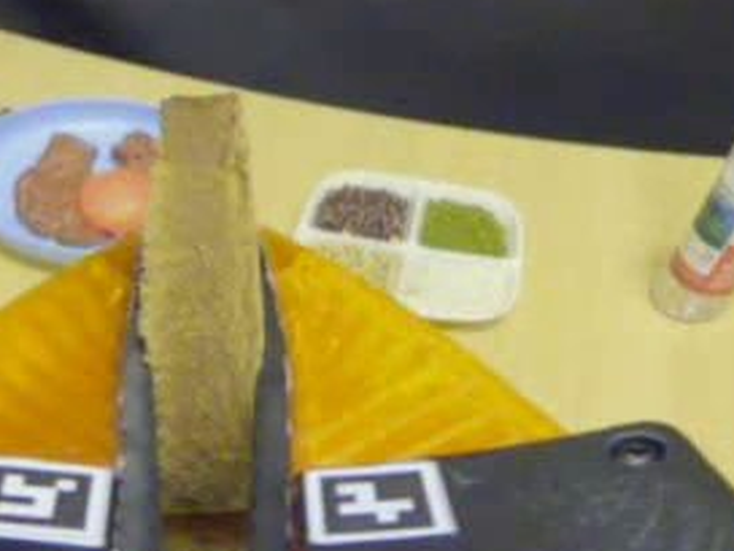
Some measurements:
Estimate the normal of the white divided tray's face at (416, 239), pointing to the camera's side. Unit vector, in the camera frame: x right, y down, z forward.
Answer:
(0.16, -0.67, -0.72)
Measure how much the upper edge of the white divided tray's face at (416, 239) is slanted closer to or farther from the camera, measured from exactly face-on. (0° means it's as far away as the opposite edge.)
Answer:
46 degrees farther from the camera
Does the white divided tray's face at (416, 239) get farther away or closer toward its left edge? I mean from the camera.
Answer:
Closer
